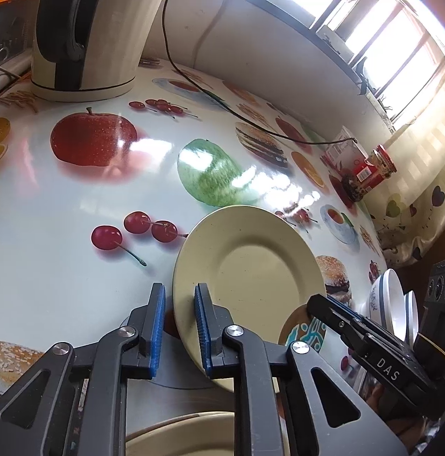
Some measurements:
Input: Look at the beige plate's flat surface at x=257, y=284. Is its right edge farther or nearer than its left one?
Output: farther
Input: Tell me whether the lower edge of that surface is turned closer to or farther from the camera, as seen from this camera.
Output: closer to the camera
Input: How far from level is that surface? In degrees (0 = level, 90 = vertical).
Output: 4 deg
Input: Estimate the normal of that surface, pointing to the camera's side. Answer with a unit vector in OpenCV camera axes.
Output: x=0.47, y=-0.41, z=-0.78
